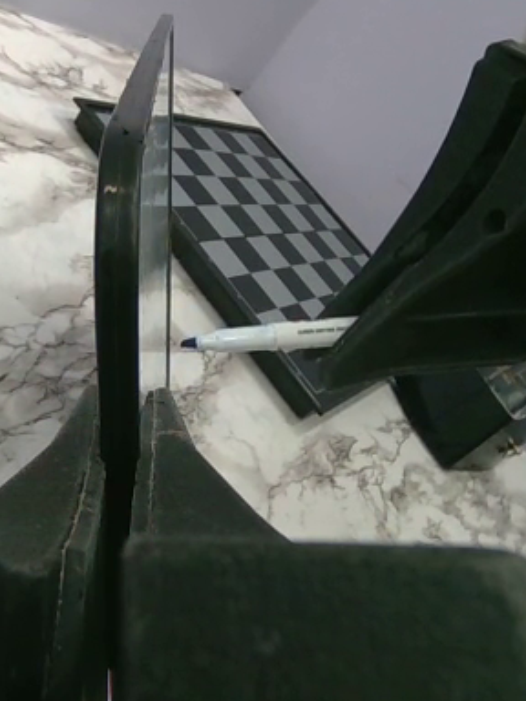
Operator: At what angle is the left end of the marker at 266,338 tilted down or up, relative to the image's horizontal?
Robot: 4° down.
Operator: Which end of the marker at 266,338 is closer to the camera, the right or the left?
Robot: Left.
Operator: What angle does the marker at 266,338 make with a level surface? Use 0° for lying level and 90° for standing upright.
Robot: 25°.
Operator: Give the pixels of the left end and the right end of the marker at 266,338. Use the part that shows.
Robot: 181,344 and 354,331
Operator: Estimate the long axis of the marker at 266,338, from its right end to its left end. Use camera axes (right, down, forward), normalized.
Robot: x=-0.90, y=0.08, z=-0.44
